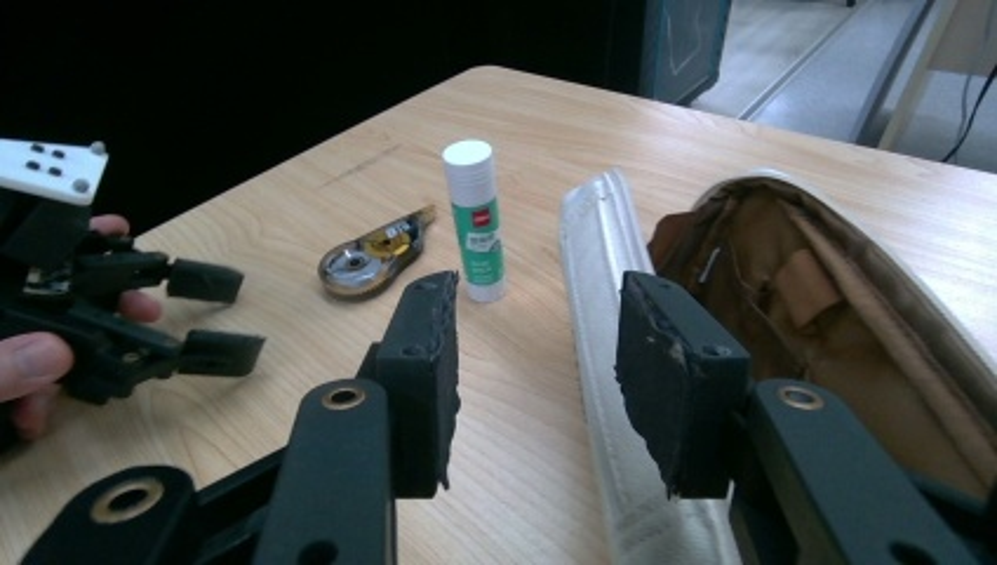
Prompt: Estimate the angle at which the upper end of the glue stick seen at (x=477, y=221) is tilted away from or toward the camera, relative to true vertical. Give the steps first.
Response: Ends: upper (x=467, y=139); lower (x=487, y=301)
Axis, lower to upper (right, down, forward): x=-0.08, y=-0.76, z=-0.65
Up: x=-0.10, y=-0.73, z=-0.67
Result: Away from the camera by 2°

